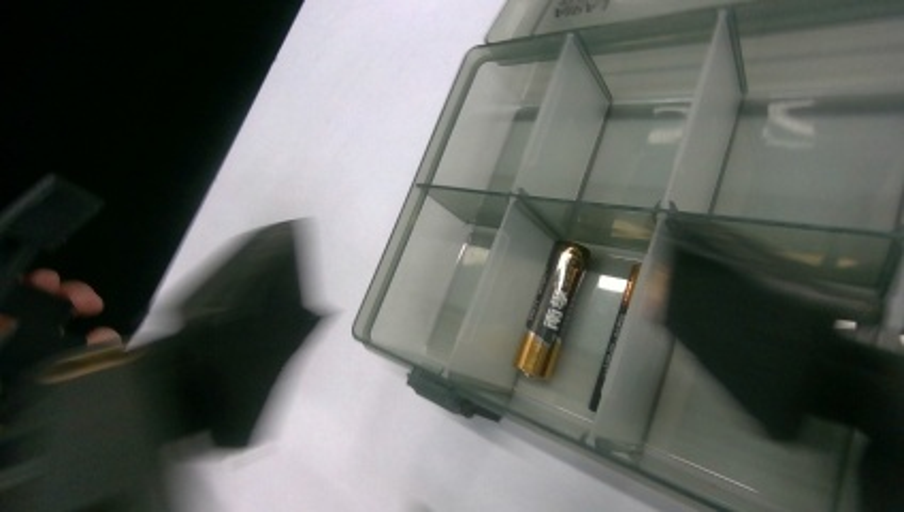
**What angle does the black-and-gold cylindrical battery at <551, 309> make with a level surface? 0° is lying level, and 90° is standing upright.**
1°

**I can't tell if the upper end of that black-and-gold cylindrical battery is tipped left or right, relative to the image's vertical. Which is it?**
Right

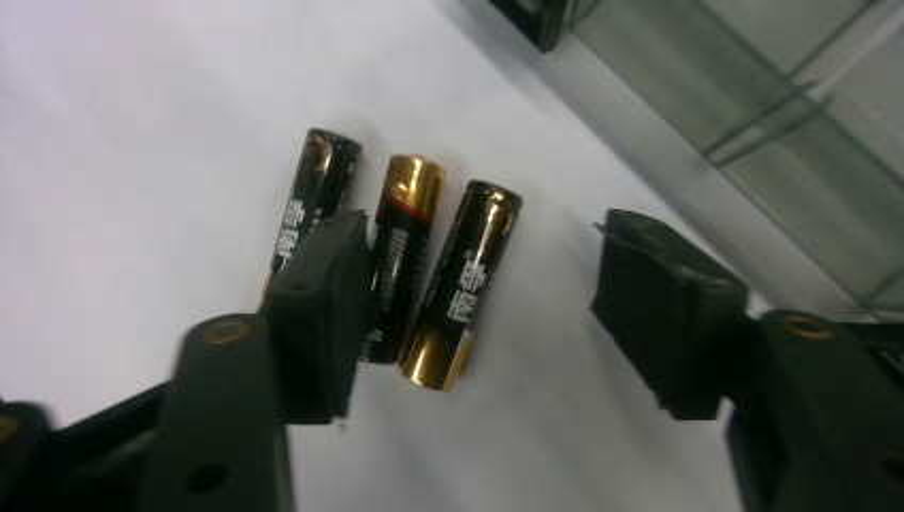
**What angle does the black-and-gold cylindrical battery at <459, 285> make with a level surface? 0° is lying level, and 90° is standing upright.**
1°

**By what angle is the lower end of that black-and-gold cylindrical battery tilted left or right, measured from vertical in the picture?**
21° left

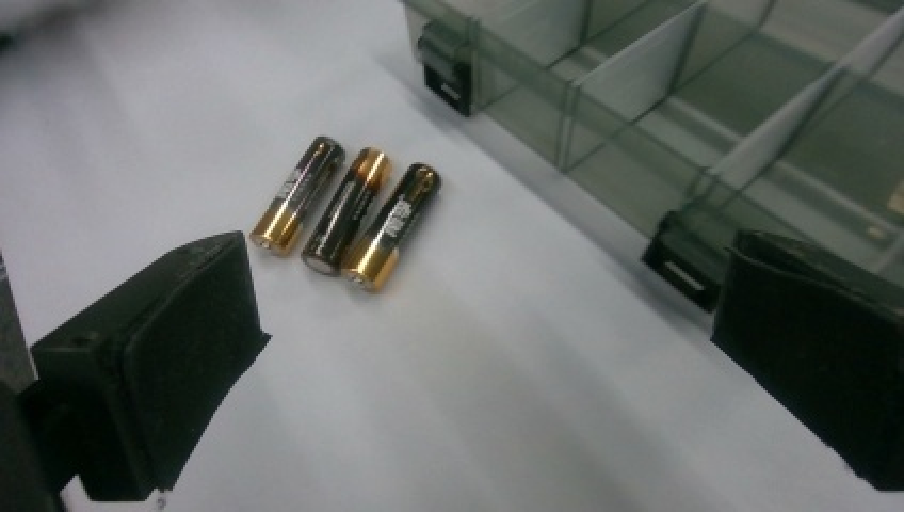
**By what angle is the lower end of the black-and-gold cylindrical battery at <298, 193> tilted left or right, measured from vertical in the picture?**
31° left

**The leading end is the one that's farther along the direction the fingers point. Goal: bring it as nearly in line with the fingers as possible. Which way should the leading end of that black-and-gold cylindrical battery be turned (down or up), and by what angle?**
Turn it 46° down

